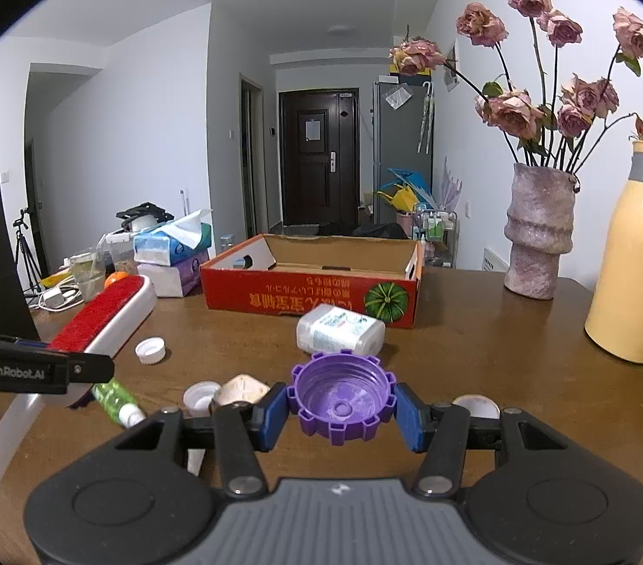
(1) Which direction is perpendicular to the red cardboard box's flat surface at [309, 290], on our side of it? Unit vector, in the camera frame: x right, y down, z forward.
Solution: x=-0.28, y=0.39, z=-0.88
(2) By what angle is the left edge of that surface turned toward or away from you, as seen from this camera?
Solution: away from me by 20 deg
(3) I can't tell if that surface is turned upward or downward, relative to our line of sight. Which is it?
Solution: downward
